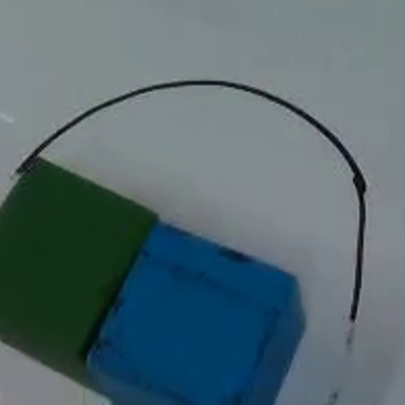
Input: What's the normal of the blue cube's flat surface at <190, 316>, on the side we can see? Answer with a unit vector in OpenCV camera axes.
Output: (-0.14, -0.42, -0.90)
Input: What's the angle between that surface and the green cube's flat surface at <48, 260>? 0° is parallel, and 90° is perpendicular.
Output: 1 deg.
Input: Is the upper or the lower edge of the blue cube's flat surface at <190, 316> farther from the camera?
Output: The upper edge.
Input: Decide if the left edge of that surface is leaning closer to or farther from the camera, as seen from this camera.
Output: Farther from the camera.
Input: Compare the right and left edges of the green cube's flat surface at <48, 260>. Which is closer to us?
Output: The right edge.
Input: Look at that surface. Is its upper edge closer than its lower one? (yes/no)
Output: No.
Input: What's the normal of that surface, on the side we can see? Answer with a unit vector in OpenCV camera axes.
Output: (-0.14, -0.40, -0.90)
